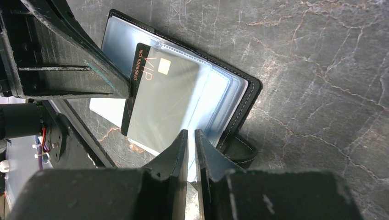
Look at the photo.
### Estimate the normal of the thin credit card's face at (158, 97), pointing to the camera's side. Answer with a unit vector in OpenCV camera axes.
[-0.34, 0.22, -0.91]

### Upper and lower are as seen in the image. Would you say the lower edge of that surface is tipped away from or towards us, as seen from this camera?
Away from us

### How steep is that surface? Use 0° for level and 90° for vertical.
19°

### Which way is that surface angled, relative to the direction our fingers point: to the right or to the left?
To the left

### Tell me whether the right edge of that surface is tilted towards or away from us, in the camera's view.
Towards us

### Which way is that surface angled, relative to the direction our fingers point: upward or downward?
Upward

